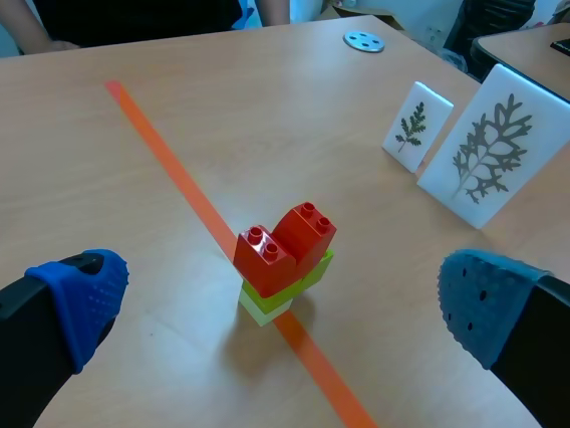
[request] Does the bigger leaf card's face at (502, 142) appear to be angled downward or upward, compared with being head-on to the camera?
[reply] downward
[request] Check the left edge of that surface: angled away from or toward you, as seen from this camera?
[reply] away from me
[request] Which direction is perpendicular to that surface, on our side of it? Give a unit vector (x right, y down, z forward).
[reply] x=-0.71, y=0.38, z=-0.59
